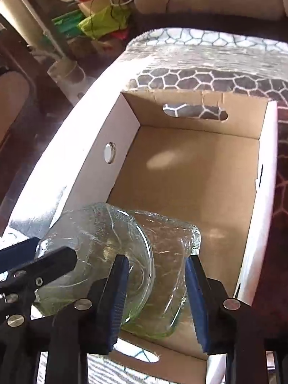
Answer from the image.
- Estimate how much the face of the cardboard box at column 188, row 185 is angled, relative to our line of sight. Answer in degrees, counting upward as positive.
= 27
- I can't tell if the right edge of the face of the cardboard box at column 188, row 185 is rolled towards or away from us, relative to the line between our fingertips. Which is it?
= Towards us
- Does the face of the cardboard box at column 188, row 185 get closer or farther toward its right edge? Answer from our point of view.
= Closer
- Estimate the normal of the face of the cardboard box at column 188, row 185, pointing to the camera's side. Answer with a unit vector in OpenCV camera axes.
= [-0.32, -0.42, -0.85]
